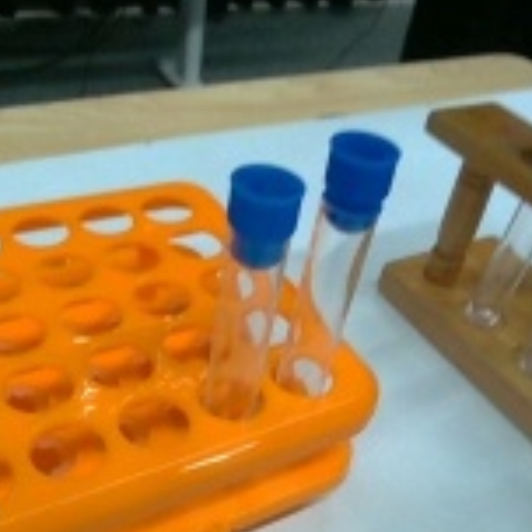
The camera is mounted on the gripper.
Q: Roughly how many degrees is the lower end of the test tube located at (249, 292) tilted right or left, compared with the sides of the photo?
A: 9 degrees left
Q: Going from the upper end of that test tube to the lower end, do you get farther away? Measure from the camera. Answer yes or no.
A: Yes
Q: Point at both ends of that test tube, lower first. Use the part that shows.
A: (228, 418) and (270, 165)
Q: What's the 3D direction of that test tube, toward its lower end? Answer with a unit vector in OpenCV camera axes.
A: x=-0.14, y=0.79, z=0.60
